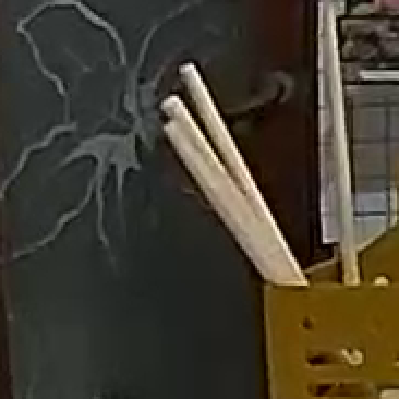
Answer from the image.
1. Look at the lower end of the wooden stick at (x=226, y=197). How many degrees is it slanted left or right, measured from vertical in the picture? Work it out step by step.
Ends: lower (x=294, y=290); upper (x=160, y=104)
Result: right by 36°
